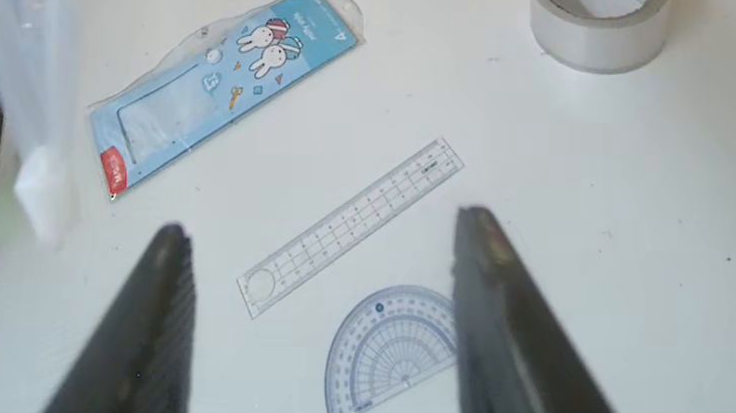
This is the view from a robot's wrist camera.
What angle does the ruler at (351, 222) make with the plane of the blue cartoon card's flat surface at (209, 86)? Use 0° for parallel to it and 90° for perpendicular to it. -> 1 deg
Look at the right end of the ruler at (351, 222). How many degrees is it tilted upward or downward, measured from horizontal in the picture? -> 36 deg upward
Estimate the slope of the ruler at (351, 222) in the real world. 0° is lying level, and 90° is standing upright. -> 0 deg
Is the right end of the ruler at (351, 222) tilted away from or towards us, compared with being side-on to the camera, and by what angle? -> 7 deg away from us
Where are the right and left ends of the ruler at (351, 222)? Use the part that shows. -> (453, 148) and (244, 300)
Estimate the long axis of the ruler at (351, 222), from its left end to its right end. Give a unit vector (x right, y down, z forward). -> [0.84, -0.53, 0.15]
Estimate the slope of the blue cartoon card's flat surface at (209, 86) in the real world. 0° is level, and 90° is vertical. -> 1 deg
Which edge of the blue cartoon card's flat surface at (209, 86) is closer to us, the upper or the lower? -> the lower edge
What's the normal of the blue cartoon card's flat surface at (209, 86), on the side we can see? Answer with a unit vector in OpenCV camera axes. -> [-0.17, -0.50, -0.85]
